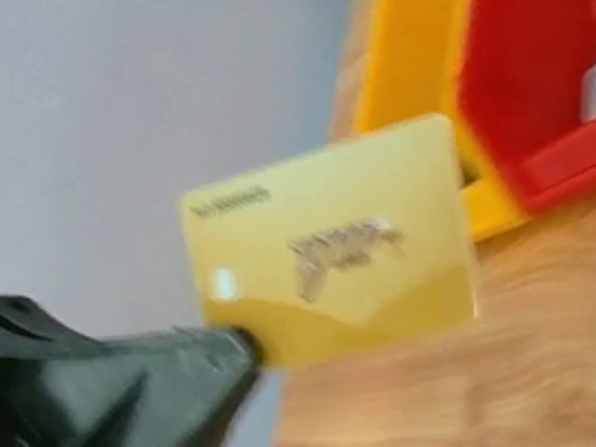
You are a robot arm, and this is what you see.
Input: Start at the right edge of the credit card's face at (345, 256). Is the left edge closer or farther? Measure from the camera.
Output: farther
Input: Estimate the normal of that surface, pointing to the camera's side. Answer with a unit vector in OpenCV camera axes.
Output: x=-0.46, y=-0.04, z=-0.89
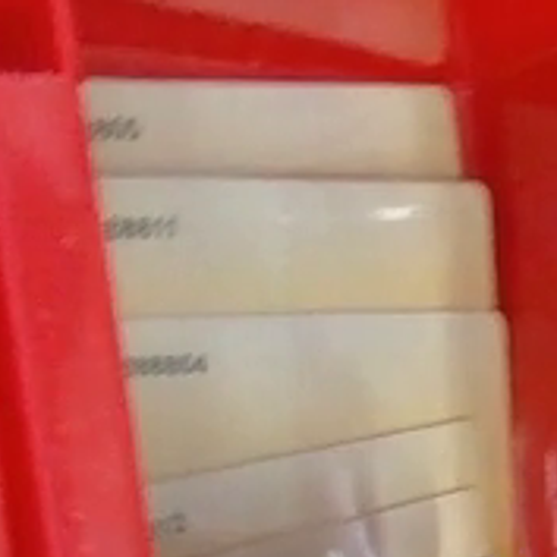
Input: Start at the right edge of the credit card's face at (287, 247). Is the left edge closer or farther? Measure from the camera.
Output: closer
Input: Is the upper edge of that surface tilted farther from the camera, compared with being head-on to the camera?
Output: yep
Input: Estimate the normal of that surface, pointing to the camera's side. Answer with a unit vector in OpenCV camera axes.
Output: x=0.49, y=-0.14, z=-0.86
